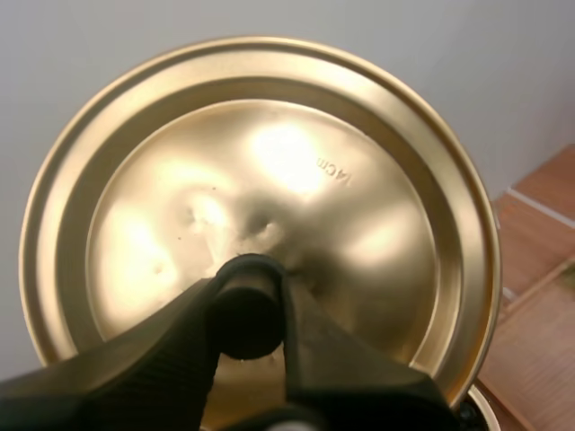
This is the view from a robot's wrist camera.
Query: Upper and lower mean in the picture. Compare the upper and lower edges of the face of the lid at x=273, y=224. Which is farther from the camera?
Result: the lower edge
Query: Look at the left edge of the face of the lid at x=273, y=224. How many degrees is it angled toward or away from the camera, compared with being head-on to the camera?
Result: 5 degrees away from the camera
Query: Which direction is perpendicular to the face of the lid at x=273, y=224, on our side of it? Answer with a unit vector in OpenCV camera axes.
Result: x=-0.05, y=0.12, z=-0.99
